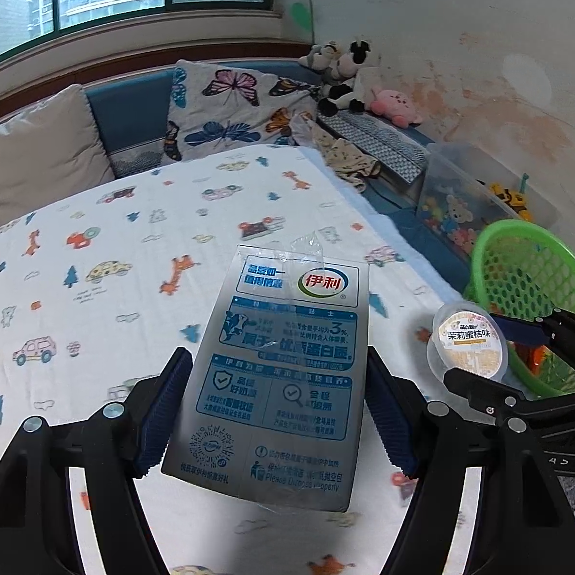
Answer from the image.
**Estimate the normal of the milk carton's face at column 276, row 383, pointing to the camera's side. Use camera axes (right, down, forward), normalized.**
x=0.04, y=-0.60, z=-0.80

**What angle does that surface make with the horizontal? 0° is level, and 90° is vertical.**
5°

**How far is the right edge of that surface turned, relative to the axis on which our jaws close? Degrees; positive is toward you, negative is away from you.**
1

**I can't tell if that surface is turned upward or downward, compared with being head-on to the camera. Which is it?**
Up

